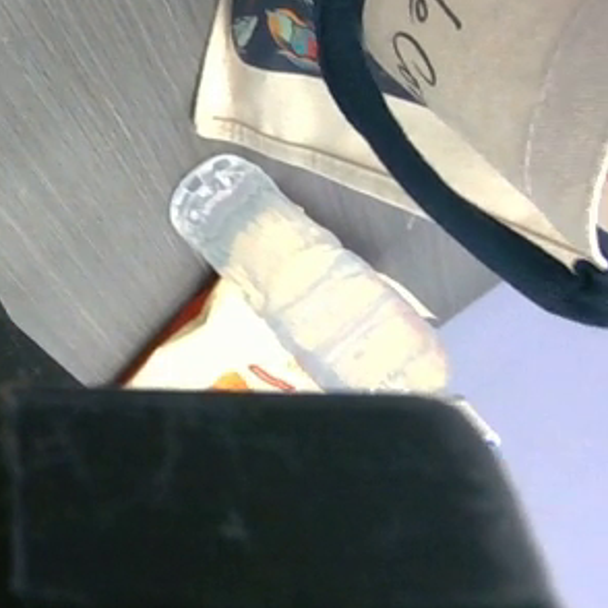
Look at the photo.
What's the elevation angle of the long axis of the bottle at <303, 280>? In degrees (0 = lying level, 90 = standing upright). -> 88 degrees
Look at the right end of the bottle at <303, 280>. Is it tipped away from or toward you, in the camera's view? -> toward me
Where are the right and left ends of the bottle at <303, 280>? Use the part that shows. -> <430, 403> and <191, 172>
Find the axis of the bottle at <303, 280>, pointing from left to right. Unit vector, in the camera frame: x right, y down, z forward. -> x=0.62, y=0.66, z=-0.43
